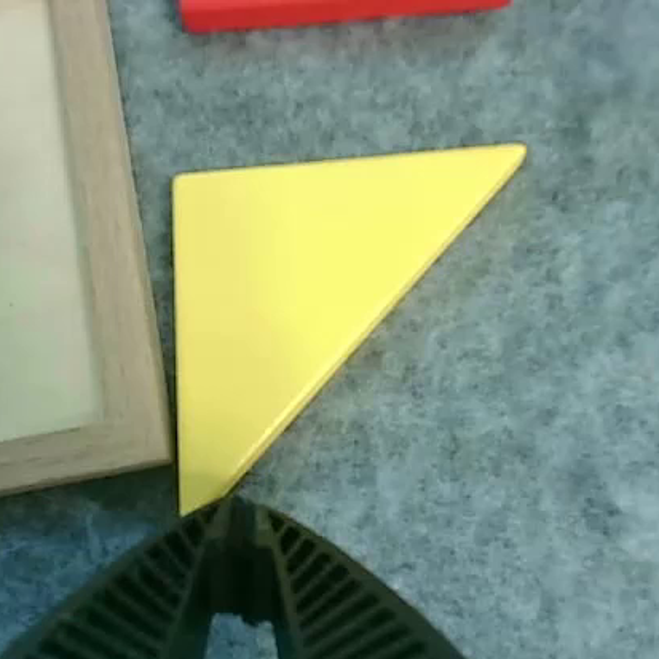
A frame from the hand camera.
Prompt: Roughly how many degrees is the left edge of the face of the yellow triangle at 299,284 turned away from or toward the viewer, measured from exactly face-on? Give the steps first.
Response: Normal (right, down, forward): [-0.03, -0.23, -0.97]
Result: 4° away from the viewer

